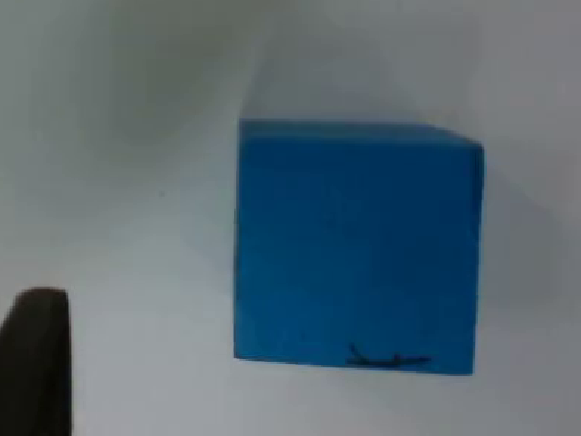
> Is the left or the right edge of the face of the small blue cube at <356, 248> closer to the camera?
left
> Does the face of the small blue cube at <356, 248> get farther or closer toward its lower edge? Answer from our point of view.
farther
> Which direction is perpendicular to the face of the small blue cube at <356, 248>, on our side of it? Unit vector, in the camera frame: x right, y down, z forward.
x=0.08, y=0.15, z=-0.98
